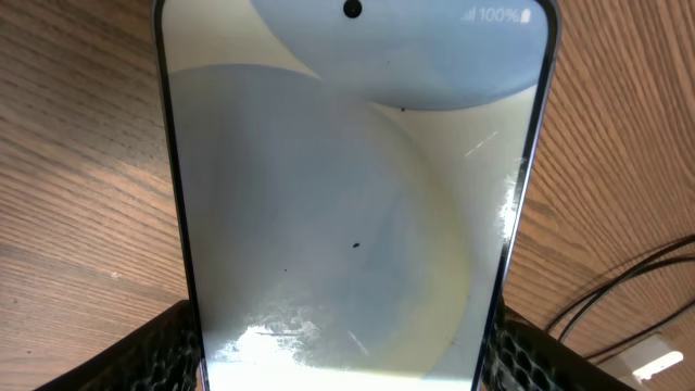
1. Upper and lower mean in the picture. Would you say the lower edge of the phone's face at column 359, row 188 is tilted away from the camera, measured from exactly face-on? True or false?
true
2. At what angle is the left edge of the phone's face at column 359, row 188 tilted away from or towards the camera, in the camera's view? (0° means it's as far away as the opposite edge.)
2 degrees towards
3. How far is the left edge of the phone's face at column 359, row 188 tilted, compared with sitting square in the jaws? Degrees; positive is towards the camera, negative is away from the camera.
0
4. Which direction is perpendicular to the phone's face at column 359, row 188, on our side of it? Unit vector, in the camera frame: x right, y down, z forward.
[0.00, 0.35, -0.93]
